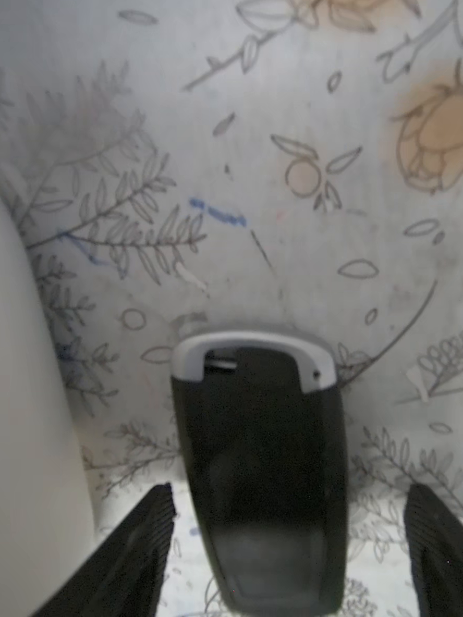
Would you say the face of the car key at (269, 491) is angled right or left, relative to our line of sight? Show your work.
Normal (right, down, forward): [-0.28, 0.22, -0.93]
Result: left
